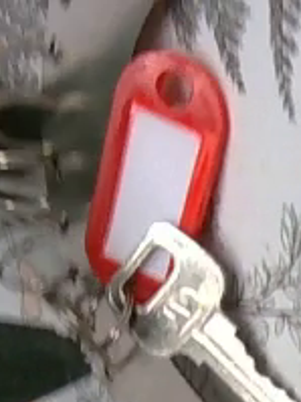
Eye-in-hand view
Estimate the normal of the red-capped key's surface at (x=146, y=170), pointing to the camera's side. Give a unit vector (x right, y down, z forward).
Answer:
[-0.61, 0.13, -0.78]
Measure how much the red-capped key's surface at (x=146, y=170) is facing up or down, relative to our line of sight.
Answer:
8° down
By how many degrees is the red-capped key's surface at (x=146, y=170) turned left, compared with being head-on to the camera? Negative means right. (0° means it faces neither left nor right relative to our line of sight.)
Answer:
38
